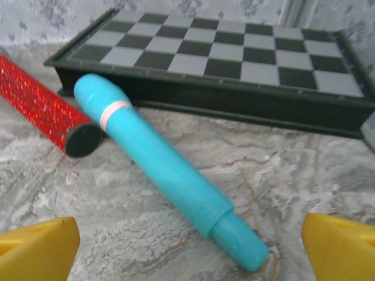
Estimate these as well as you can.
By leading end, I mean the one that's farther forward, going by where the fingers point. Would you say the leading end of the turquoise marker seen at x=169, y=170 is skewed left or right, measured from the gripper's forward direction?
Left

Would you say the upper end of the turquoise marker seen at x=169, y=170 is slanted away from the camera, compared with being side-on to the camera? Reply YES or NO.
YES

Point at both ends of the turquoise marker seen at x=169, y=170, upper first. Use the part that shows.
x=81, y=77 and x=260, y=265

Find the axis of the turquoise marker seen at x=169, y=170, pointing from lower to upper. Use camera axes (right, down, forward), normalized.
x=-0.67, y=-0.61, z=0.42

